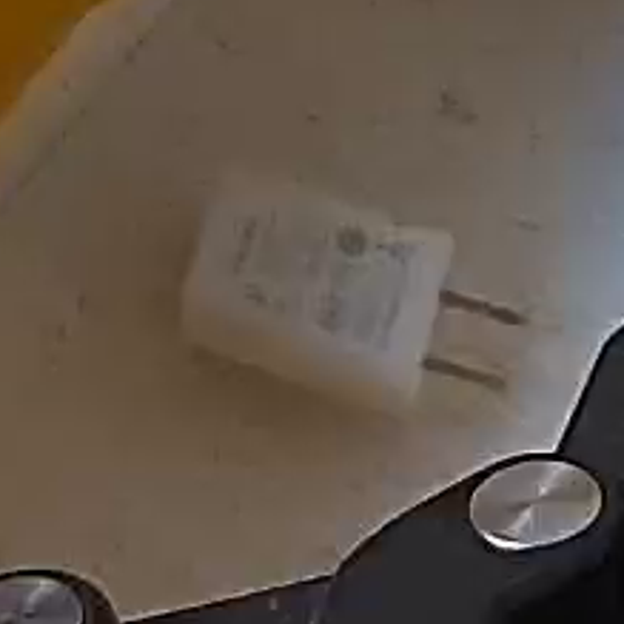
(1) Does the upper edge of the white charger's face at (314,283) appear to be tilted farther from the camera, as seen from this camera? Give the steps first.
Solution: Normal (right, down, forward): (-0.02, -0.32, -0.95)
Result: yes
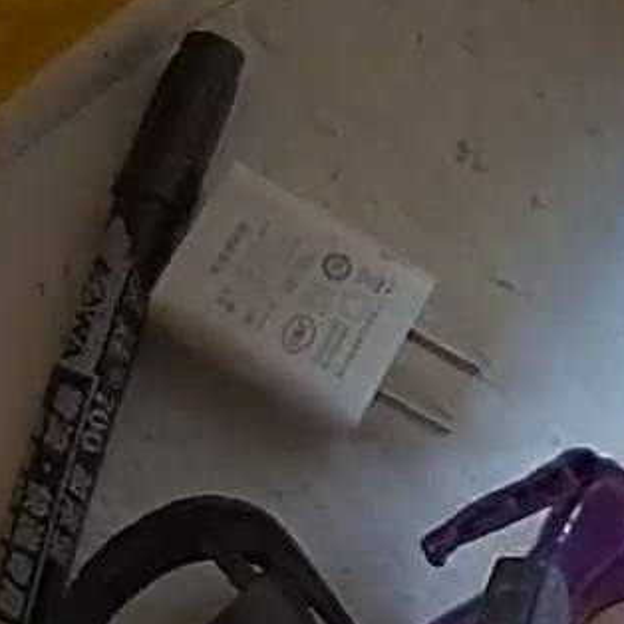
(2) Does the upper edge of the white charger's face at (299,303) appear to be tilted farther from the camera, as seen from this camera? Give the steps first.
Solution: Normal (right, down, forward): (0.08, -0.20, -0.98)
Result: yes
